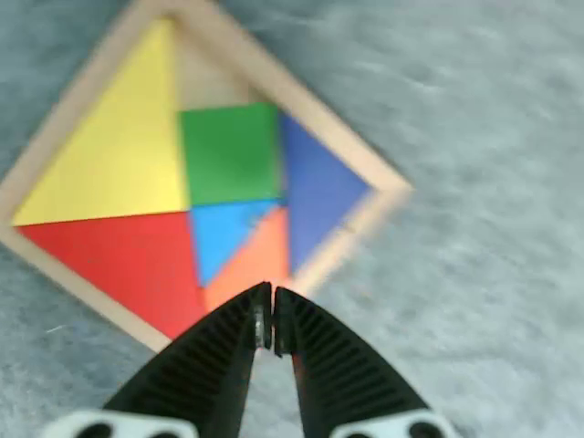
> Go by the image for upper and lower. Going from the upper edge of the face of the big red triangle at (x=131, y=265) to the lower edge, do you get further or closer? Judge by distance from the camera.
further
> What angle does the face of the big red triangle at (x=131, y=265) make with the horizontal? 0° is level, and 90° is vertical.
3°
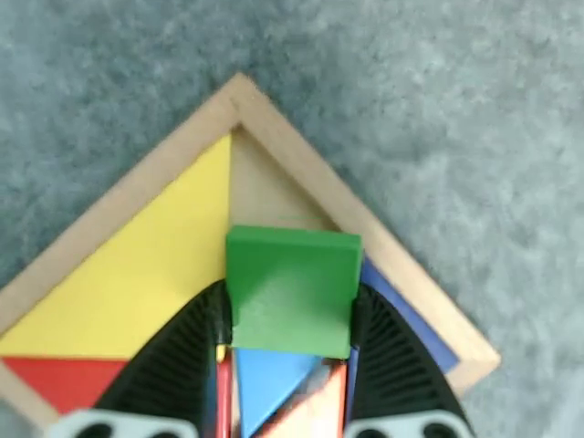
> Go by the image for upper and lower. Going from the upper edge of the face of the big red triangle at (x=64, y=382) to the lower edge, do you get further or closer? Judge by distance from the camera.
further
